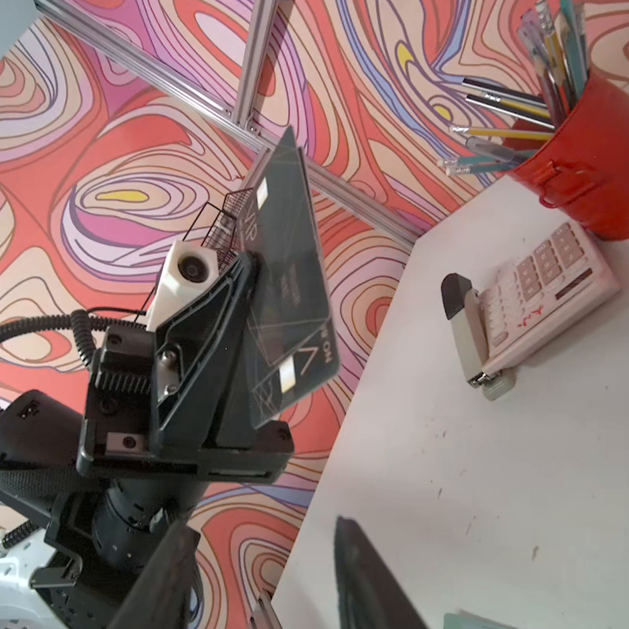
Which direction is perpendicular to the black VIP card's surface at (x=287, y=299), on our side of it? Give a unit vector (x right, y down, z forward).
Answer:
[-0.82, -0.16, -0.55]
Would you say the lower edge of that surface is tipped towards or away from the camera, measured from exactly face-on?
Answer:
towards the camera
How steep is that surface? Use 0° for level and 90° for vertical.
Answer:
29 deg
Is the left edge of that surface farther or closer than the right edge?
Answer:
farther
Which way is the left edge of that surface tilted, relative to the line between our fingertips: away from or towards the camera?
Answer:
away from the camera
